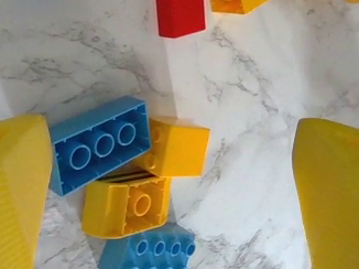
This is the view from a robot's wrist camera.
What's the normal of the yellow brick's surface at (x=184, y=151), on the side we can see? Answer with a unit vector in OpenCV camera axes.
[0.70, 0.25, -0.67]
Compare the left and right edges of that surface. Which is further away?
right
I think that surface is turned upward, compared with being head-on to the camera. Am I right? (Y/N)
N
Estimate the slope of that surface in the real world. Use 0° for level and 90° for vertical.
1 deg
